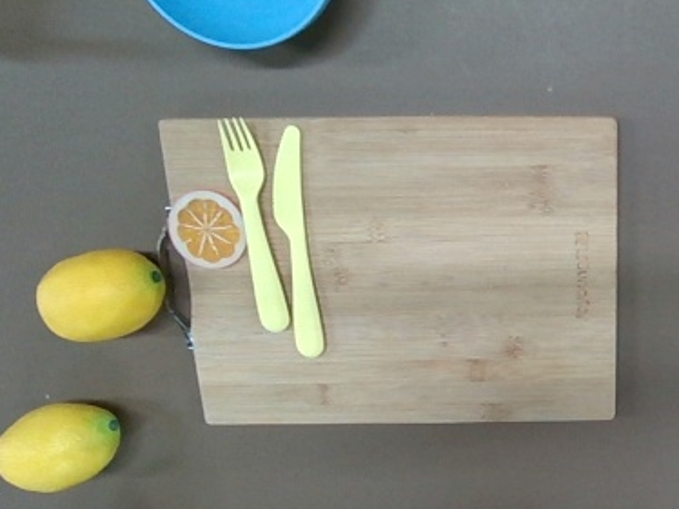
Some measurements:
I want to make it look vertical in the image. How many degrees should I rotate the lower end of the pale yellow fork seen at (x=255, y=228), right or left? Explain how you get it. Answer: Ends: lower (x=276, y=332); upper (x=235, y=119)
Result: turn it left by 11 deg
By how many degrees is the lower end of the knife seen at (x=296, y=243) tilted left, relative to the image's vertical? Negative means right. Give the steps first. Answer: Ends: lower (x=312, y=357); upper (x=280, y=126)
Result: -8
